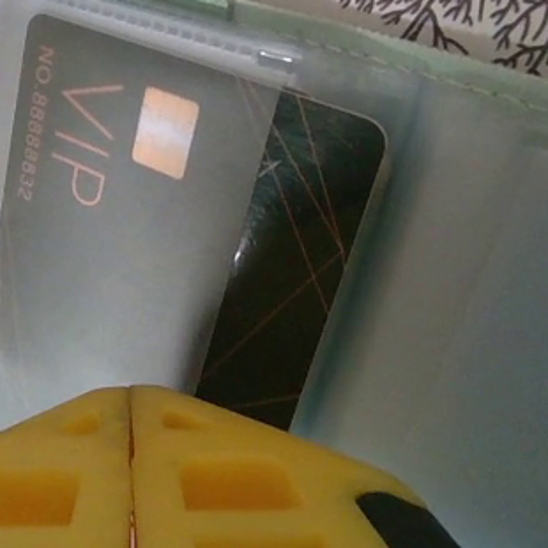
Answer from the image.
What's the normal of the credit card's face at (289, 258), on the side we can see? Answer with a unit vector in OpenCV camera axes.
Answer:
[-0.38, 0.31, -0.87]
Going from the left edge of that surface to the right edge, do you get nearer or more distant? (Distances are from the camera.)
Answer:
nearer
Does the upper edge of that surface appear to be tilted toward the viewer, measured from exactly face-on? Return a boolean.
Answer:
true
